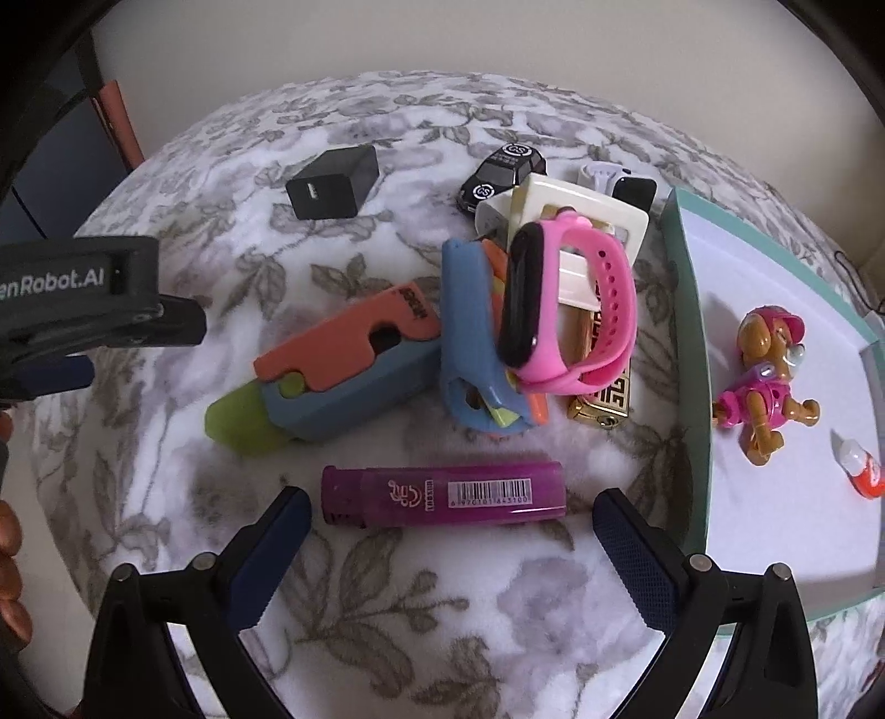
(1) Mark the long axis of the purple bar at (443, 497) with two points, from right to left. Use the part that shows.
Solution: (565, 487) and (321, 497)
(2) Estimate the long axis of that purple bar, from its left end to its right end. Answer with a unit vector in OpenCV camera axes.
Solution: [1.00, -0.04, 0.00]
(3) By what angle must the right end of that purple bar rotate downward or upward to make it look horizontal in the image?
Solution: turn it downward by 2 degrees
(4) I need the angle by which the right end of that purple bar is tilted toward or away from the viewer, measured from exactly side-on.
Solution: toward the viewer by 1 degree
